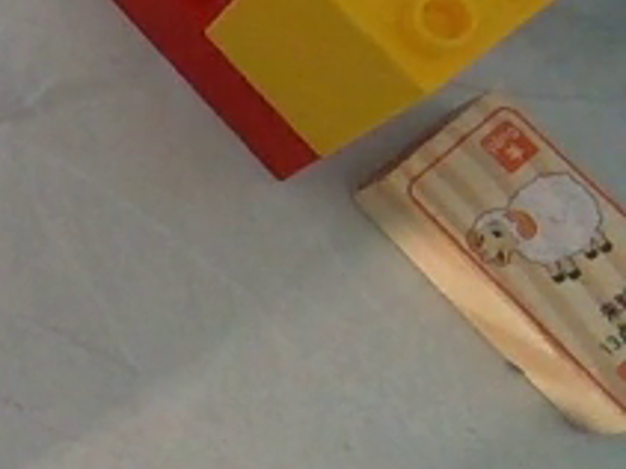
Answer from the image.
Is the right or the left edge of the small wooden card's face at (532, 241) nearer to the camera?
left
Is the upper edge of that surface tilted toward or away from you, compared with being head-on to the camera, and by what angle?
away by 11 deg
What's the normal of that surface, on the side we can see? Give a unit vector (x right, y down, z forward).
(0.35, -0.18, -0.92)
